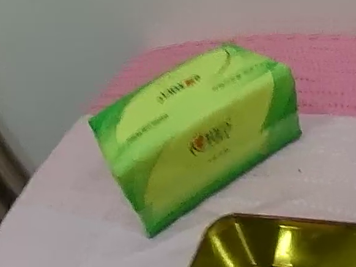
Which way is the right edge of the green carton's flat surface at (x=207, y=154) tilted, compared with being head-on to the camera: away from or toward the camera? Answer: Away
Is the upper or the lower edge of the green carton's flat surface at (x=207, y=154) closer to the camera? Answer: Upper
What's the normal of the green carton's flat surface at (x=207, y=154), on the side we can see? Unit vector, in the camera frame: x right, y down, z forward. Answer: (0.36, 0.36, -0.86)
